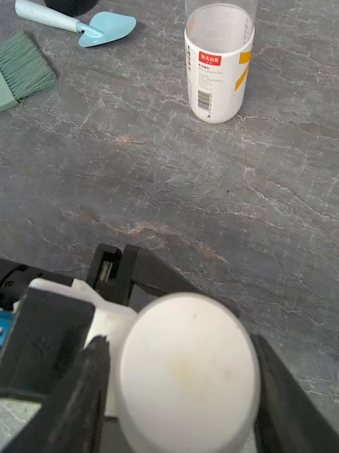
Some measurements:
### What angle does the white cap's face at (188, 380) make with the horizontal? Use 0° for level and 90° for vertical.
7 degrees.

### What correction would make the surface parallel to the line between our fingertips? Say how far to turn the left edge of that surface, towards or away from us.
0 degrees.

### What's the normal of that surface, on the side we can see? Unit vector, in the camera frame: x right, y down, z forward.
x=-0.01, y=-0.39, z=-0.92

